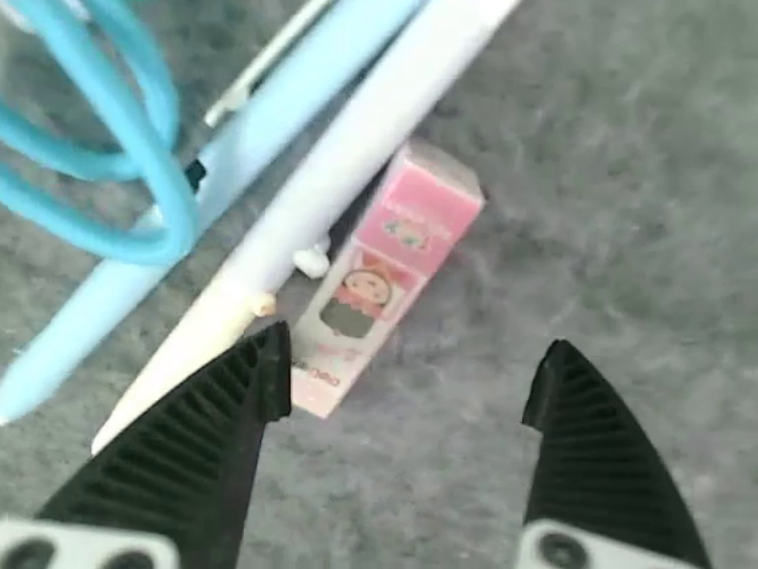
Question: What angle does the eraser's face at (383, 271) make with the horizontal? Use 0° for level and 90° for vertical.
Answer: 6°

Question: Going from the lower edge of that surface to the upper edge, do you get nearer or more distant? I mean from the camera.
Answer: Nearer

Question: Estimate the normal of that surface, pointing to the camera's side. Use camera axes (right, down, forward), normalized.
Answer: (-0.03, 0.55, -0.83)

